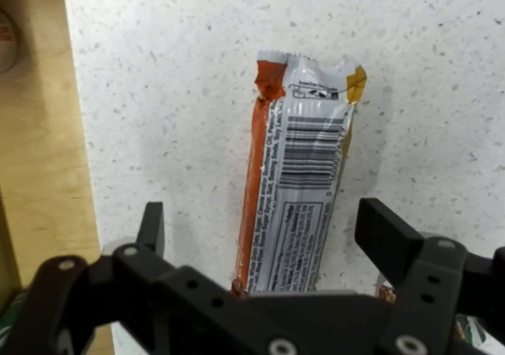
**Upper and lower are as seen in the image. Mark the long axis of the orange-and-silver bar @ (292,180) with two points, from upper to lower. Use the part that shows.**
(317,54) and (268,303)

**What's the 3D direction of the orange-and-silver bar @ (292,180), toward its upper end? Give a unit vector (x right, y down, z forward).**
[0.15, -0.94, -0.30]

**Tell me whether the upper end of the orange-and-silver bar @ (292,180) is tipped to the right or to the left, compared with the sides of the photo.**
to the right

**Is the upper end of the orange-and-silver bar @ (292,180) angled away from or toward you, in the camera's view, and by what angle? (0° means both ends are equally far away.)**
toward me by 19 degrees

